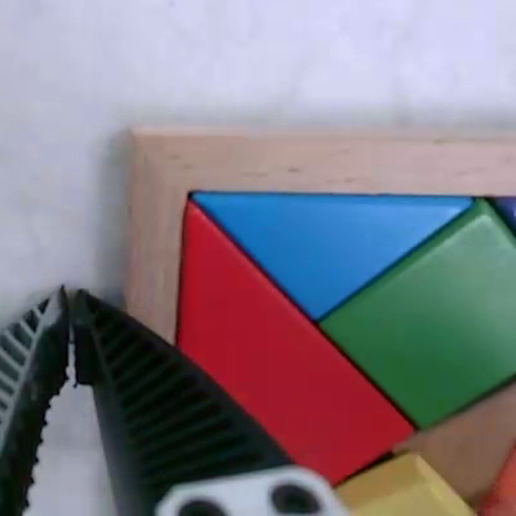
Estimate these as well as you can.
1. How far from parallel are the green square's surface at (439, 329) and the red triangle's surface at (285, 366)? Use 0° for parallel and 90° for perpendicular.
1 deg.
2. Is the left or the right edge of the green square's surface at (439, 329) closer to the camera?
Left.
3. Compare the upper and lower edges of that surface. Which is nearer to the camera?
Upper.
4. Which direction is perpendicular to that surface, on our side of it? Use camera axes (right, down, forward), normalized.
[0.19, 0.41, -0.89]
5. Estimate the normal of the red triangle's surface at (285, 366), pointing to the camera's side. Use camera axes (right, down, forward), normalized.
[0.18, 0.41, -0.89]
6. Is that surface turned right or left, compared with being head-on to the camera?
Right.
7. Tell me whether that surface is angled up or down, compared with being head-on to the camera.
Down.
